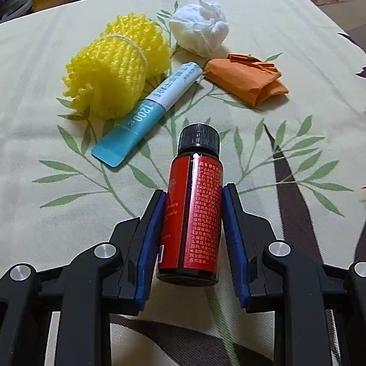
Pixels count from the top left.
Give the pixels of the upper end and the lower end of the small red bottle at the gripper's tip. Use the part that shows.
[202, 123] and [184, 285]
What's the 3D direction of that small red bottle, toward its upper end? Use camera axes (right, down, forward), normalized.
[0.12, -0.85, 0.51]
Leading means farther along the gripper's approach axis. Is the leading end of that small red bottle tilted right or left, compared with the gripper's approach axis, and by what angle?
7 deg right
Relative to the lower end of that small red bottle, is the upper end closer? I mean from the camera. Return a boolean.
False
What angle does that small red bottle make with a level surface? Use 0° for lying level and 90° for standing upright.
0 deg
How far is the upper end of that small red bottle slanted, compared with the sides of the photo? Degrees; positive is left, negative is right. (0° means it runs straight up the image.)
-6
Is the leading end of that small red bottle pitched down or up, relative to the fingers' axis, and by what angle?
32 deg up
